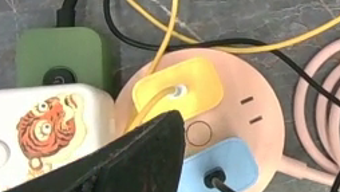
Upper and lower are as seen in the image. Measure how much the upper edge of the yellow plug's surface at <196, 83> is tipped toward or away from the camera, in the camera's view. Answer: 4 deg away.
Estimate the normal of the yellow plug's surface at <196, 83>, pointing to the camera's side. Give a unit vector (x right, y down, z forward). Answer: [-0.03, -0.05, -1.00]
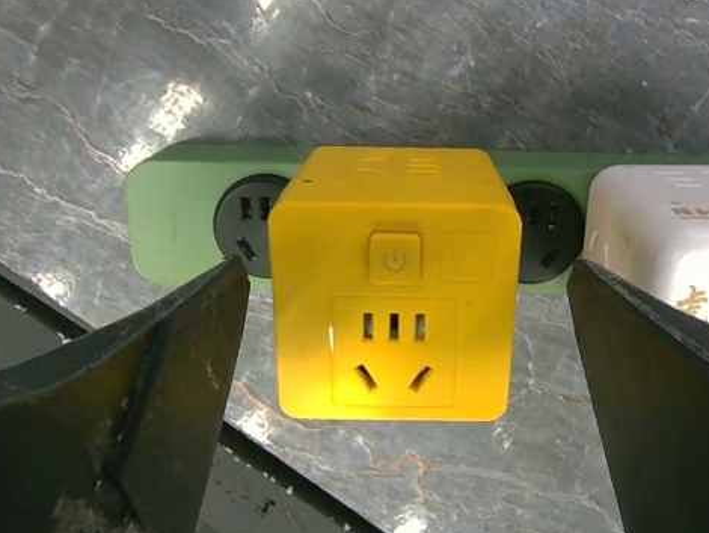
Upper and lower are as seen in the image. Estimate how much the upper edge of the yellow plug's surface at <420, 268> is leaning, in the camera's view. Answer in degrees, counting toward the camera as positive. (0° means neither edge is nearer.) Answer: 23
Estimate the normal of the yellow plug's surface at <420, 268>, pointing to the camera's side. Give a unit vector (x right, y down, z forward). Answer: [-0.08, 0.38, -0.92]
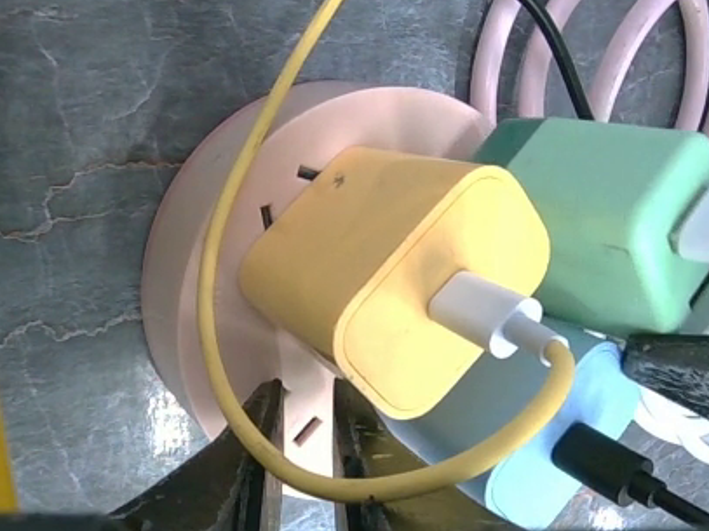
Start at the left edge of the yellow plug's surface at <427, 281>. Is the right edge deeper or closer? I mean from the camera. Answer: Deeper.
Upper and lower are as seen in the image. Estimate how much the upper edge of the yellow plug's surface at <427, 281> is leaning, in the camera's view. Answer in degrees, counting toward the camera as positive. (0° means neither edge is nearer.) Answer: 16
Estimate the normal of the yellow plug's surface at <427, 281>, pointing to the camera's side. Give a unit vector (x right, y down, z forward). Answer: [0.47, 0.20, -0.86]
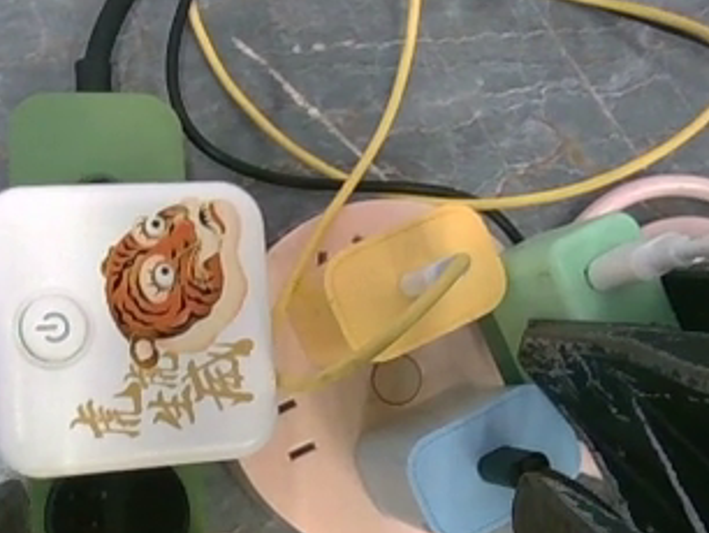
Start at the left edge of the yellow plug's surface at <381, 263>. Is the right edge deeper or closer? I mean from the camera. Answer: Deeper.
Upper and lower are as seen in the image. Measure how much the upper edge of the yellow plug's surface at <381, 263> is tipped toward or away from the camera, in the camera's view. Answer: 8 deg away.
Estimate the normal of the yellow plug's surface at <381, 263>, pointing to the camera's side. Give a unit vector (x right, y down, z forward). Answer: [0.20, -0.13, -0.97]
